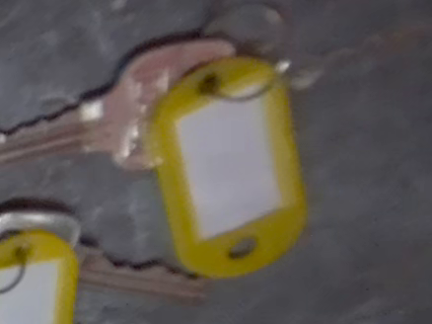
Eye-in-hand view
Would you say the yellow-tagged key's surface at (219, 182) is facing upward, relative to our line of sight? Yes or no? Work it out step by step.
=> Normal (right, down, forward): x=0.53, y=0.33, z=-0.78
Result: no
